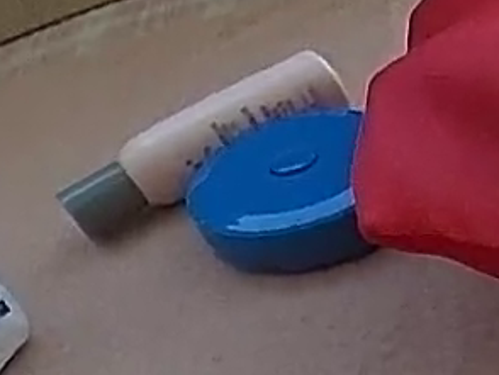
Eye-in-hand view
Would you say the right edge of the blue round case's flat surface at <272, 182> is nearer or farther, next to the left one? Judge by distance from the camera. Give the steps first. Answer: Normal (right, down, forward): x=-0.38, y=-0.76, z=-0.53
Result: Nearer.
